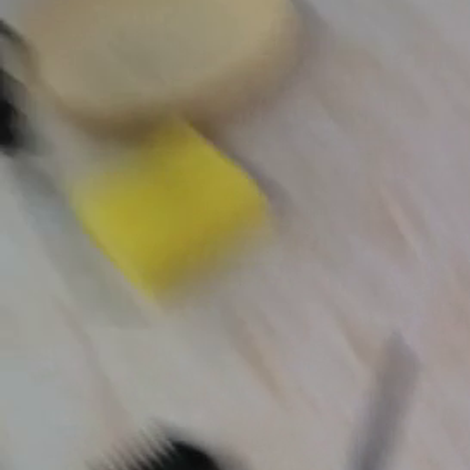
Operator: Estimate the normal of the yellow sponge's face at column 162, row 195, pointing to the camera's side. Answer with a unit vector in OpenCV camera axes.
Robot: [-0.12, -0.68, -0.72]
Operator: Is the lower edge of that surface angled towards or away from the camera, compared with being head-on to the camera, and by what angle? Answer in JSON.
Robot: {"direction": "towards", "degrees": 46}
